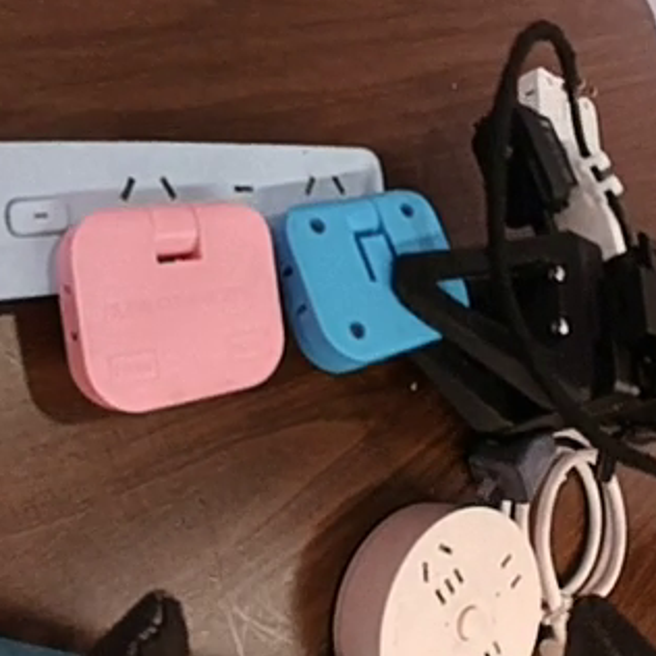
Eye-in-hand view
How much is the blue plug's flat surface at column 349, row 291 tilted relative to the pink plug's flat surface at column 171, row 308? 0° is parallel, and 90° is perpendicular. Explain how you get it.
Normal (right, down, forward): [0.49, -0.29, -0.82]
Other normal: [0.64, -0.07, -0.77]
Result: 15°
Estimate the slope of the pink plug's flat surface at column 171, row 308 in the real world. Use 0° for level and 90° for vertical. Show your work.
Normal (right, down, forward): [0.64, -0.07, -0.77]
Up: [0.61, -0.12, -0.78]
Result: 3°
